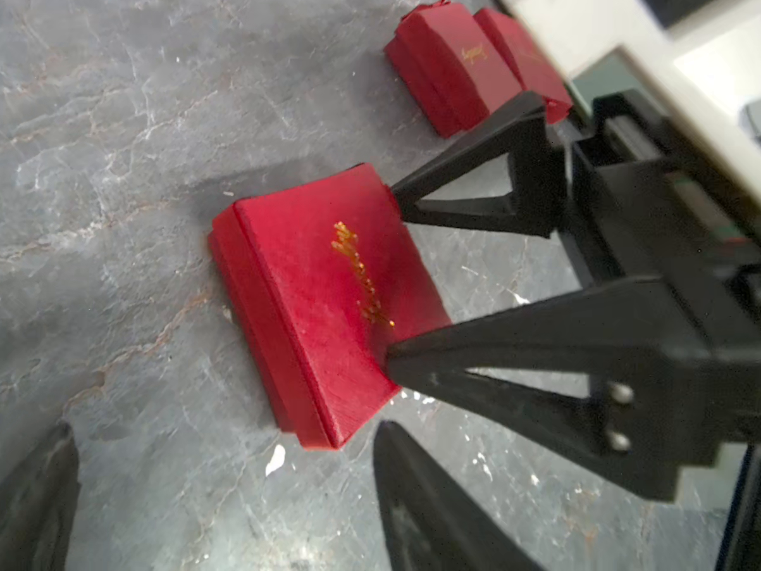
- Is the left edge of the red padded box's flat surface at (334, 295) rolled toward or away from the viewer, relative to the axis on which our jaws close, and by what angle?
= Toward the viewer by 29 deg.
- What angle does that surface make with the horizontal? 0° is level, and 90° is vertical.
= 1 deg.
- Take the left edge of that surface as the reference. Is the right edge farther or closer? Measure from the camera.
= Farther.
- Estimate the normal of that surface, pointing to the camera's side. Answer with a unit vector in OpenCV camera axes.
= x=0.73, y=-0.28, z=-0.63
